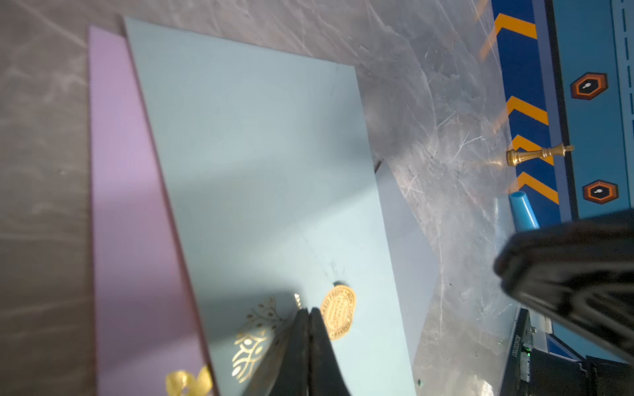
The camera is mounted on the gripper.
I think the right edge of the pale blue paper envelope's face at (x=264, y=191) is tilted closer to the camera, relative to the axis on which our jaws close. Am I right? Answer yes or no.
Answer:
No.
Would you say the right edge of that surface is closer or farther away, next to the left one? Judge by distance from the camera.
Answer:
Farther away.
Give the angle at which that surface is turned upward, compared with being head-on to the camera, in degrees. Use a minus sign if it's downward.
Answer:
5
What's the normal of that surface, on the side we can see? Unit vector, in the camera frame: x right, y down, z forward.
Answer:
x=0.65, y=-0.05, z=-0.76
